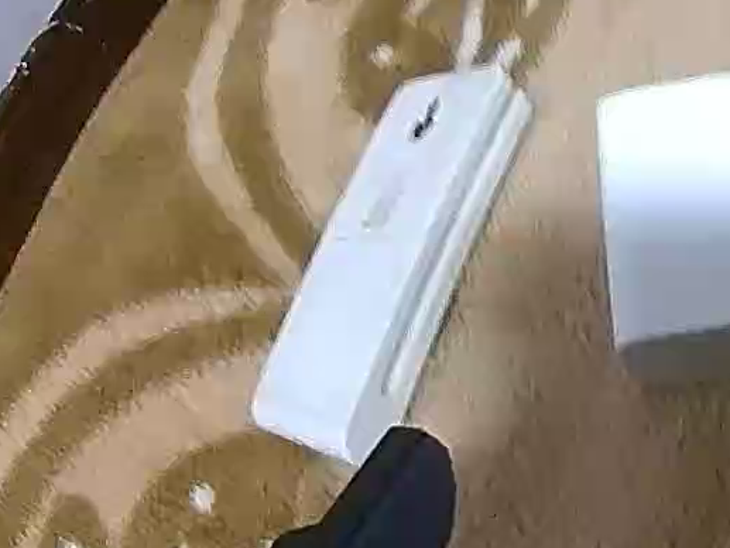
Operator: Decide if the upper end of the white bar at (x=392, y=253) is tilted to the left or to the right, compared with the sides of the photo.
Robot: to the right
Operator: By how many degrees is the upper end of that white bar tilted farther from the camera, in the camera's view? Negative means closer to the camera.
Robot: 14
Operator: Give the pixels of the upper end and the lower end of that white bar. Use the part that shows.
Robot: (x=496, y=61) and (x=302, y=450)
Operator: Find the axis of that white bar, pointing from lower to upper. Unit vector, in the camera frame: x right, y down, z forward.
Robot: [0.46, -0.87, 0.20]
